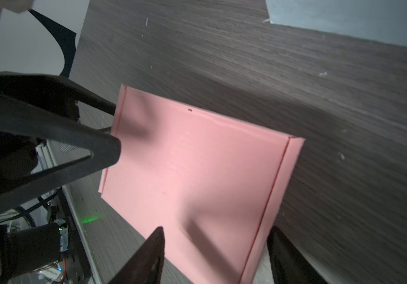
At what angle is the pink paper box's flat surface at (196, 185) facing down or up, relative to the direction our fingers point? up by 30°
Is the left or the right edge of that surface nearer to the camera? right
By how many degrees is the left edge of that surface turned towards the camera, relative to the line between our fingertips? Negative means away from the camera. -28
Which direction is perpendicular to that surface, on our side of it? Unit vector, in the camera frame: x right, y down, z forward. (-0.53, -0.06, -0.85)
